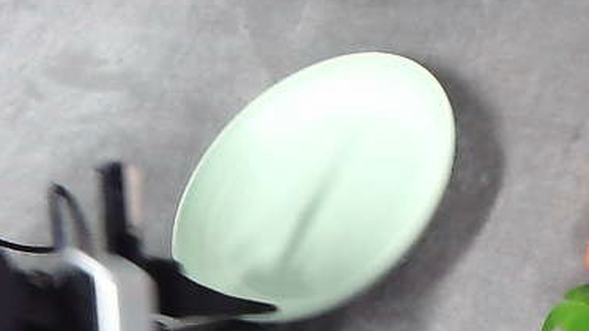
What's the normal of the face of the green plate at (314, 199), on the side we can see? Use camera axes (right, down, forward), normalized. [-0.52, -0.48, -0.71]
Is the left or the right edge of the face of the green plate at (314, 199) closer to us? The right edge.
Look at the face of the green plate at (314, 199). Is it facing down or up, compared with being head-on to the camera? Up.
